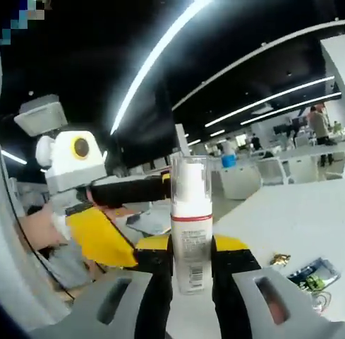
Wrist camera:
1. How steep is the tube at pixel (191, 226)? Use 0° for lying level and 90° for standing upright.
76 degrees.
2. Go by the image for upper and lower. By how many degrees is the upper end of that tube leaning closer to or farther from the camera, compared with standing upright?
0 degrees.
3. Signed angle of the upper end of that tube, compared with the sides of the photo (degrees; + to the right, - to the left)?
-2
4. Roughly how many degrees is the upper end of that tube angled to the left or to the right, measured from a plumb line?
Right by 14 degrees.
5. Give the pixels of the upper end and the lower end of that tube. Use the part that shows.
(189, 157) and (193, 294)
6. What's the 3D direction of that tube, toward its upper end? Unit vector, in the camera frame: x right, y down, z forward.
(-0.03, -1.00, -0.03)
